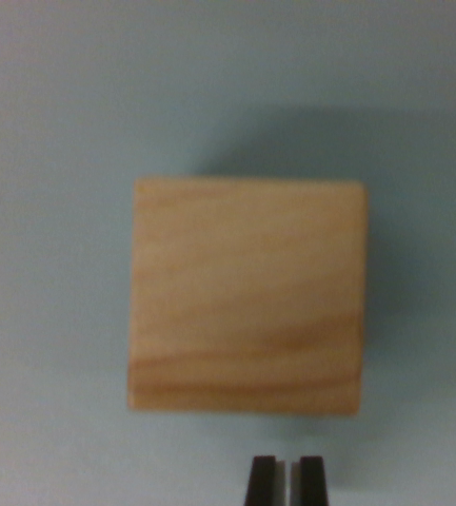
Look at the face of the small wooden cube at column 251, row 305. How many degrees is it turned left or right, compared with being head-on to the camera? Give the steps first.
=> Normal (right, down, forward): x=-0.09, y=0.05, z=-0.99
Result: 3° left
